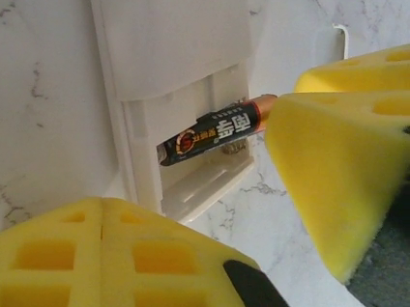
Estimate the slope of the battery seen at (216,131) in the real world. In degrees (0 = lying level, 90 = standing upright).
18 degrees
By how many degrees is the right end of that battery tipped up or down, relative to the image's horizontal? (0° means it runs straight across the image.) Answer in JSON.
{"direction": "up", "degrees": 24}
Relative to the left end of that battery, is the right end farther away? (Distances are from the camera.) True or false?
true
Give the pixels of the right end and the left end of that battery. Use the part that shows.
(279,102) and (156,158)
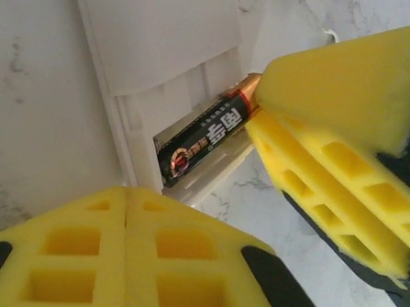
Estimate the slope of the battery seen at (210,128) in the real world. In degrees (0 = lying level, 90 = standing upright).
15 degrees
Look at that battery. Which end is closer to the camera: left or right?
left
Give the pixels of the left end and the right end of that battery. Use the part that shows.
(156,176) and (265,78)
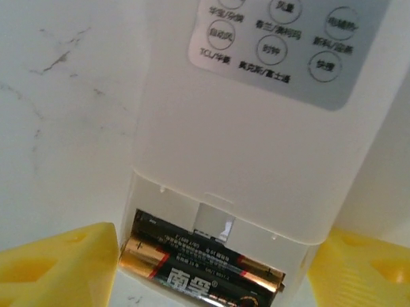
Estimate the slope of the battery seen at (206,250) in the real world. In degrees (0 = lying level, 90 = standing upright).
0 degrees
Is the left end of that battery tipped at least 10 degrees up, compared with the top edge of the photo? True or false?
true
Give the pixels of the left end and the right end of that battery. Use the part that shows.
(132,220) and (284,283)
